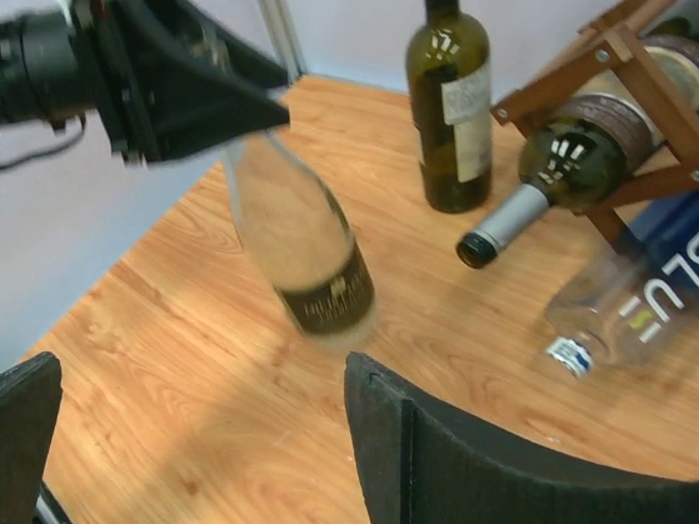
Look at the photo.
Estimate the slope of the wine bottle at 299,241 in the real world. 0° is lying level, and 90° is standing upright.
79°
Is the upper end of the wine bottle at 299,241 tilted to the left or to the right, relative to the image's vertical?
left
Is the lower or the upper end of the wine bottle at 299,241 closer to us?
upper
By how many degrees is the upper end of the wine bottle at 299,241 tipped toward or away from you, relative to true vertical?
away by 10°
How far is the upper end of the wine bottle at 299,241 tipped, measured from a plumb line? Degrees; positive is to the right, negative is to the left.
-5
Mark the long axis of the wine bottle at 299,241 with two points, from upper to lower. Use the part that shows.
241,135 and 357,346
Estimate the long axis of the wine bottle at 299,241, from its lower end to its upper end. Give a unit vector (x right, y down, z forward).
x=-0.33, y=-0.69, z=-0.64
